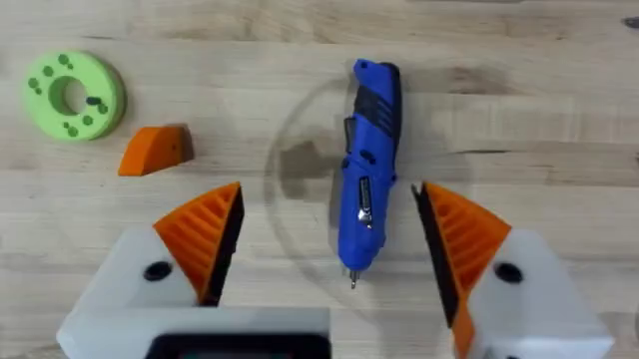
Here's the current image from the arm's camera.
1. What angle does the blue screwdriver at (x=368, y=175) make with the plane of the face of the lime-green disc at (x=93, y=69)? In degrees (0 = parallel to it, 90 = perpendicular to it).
3°
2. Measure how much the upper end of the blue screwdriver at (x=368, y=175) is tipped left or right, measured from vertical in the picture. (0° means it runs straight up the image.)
7° right
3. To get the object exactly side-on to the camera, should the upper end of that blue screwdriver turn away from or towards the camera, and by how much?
turn it 4° away from the camera
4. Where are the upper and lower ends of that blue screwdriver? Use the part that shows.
(x=383, y=60) and (x=353, y=288)
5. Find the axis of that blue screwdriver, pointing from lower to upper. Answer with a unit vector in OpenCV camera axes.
(0.12, -0.99, -0.10)
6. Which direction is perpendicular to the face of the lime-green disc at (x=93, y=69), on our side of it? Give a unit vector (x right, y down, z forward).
(-0.01, 0.15, -0.99)
